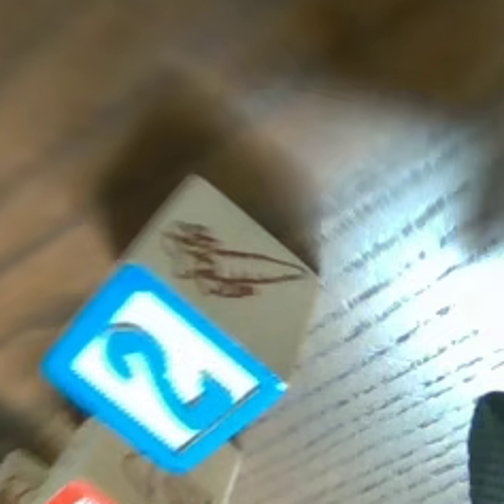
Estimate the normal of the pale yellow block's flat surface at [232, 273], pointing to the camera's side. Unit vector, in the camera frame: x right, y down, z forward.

[0.55, -0.59, -0.59]

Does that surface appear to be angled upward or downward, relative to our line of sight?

upward

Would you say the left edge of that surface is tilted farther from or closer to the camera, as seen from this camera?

closer to the camera

